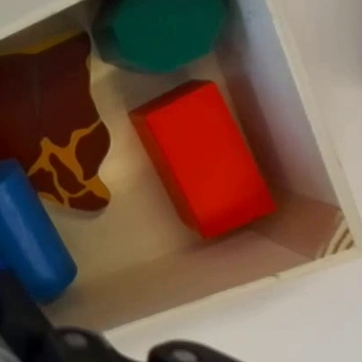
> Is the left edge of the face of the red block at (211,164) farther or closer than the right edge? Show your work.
Normal (right, down, forward): [0.34, 0.18, -0.92]
Result: Closer.
